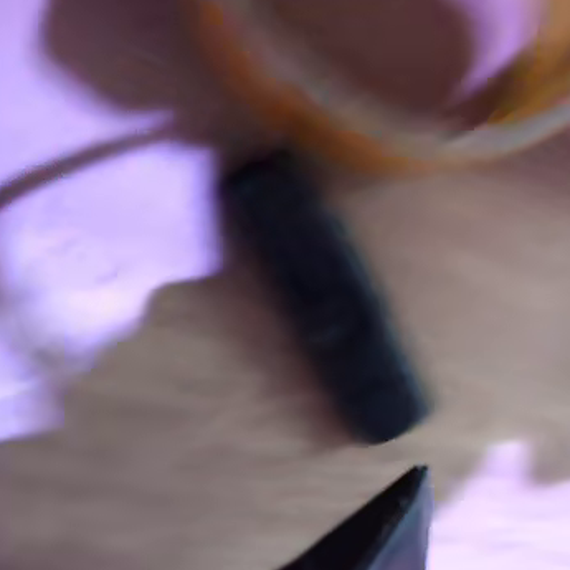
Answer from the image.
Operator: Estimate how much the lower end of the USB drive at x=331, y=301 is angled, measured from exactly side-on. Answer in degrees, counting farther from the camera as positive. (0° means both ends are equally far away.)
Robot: 4
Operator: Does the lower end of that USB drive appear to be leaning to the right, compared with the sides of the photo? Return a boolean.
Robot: True
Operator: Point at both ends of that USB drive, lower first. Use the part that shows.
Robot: x=399, y=436 and x=258, y=157
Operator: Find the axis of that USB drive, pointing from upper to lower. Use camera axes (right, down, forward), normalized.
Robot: [0.44, 0.90, 0.02]
